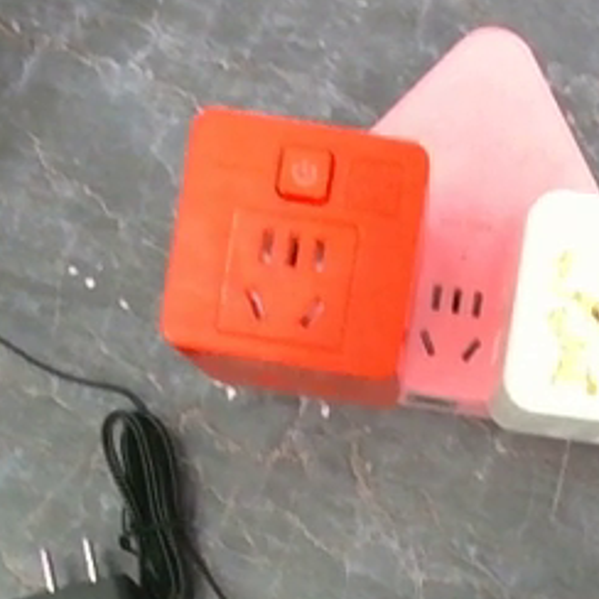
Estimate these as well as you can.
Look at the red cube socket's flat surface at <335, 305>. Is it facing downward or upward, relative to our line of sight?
upward
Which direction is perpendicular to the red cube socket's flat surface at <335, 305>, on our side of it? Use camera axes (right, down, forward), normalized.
[-0.10, -0.22, -0.97]
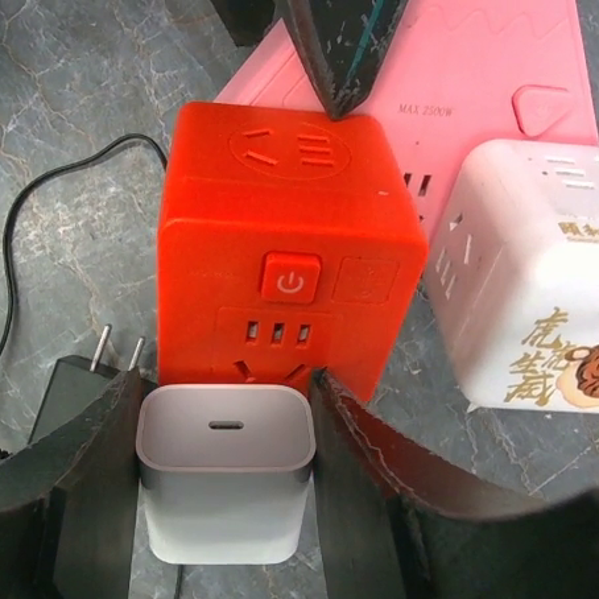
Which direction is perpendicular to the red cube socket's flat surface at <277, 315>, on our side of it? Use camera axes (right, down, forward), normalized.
[0.10, 0.58, -0.81]
